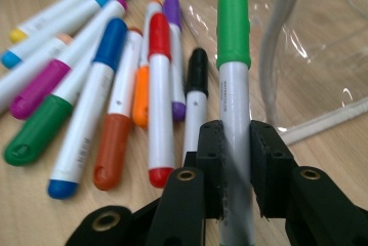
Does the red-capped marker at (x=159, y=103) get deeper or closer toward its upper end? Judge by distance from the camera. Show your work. Ends: upper (x=158, y=13); lower (x=160, y=187)
Axis, lower to upper (right, down, forward): x=-0.05, y=-0.92, z=0.38
Result: deeper
